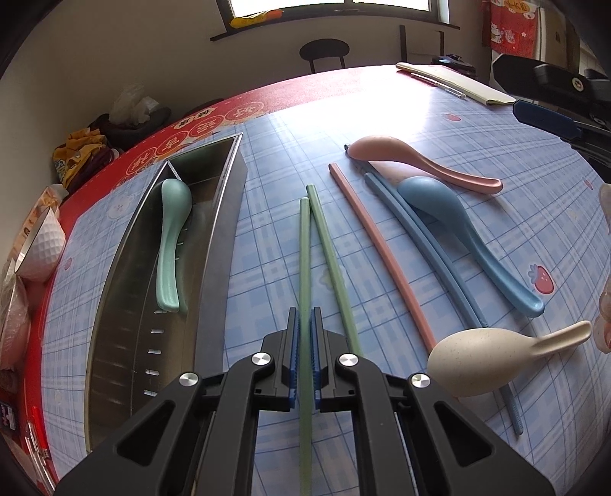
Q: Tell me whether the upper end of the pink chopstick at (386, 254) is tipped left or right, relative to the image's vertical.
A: left
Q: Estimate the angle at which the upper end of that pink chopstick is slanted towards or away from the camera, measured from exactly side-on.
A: away by 32°
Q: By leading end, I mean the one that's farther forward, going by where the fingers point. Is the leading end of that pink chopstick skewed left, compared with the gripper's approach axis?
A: yes
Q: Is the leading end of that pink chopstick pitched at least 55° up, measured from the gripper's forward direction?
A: no
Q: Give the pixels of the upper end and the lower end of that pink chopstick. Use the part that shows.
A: (329, 163) and (433, 350)
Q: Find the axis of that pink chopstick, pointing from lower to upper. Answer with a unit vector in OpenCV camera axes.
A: x=-0.27, y=-0.76, z=0.58
